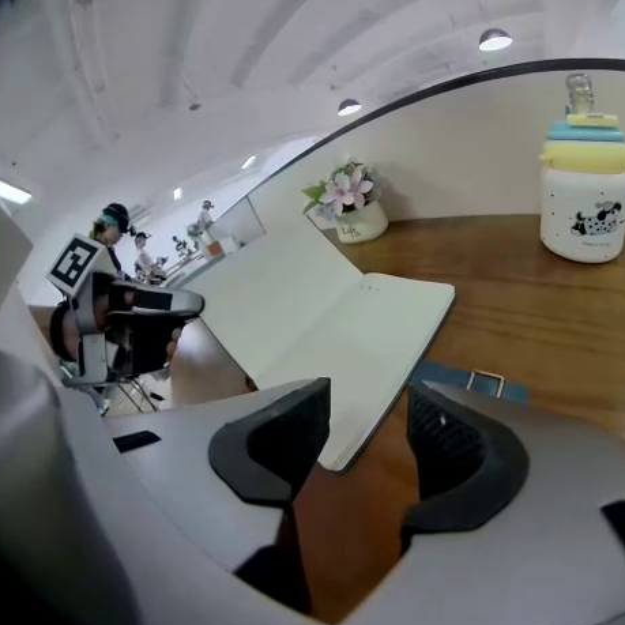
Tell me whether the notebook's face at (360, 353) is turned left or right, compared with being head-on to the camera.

Left

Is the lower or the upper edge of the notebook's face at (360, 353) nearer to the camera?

The lower edge

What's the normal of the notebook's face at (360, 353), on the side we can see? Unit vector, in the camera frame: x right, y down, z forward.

(-0.46, -0.72, -0.52)

